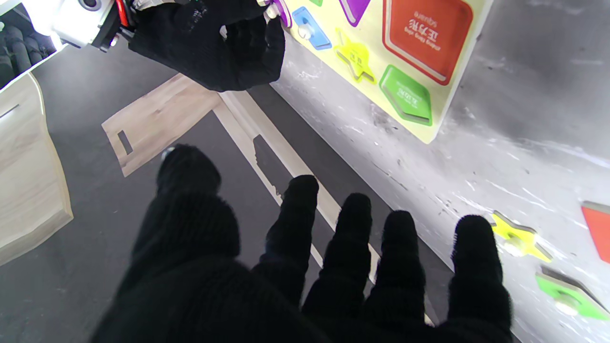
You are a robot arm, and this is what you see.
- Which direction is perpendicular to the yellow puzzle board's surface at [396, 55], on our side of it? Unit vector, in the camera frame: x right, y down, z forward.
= (-0.76, 0.64, -0.12)
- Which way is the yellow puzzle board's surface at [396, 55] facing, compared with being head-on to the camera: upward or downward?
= downward
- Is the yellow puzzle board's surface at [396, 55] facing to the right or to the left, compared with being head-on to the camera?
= to the left
